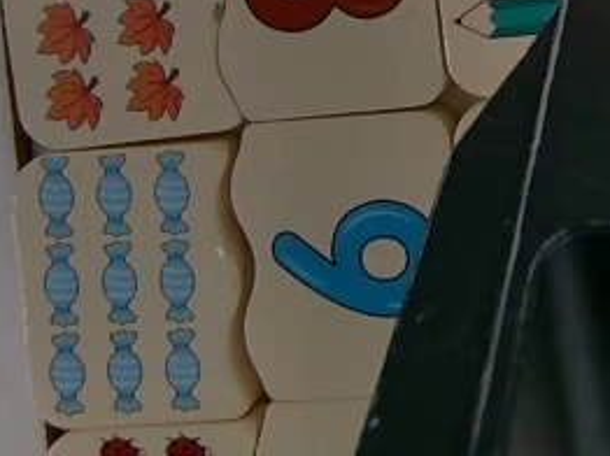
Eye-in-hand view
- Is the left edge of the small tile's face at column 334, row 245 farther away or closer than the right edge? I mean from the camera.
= Farther away
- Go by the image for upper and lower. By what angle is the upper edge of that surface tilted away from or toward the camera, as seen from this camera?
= Toward by 24 degrees
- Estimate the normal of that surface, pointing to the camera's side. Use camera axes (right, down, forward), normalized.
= [-0.40, 0.35, -0.84]
